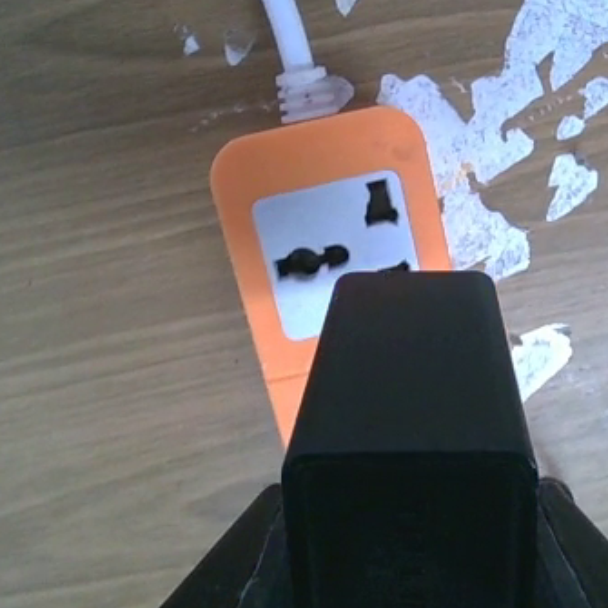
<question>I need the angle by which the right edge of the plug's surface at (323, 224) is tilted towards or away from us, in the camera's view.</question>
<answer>1 deg towards us</answer>
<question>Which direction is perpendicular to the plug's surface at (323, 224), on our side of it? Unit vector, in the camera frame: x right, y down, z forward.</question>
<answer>x=-0.04, y=0.25, z=-0.97</answer>
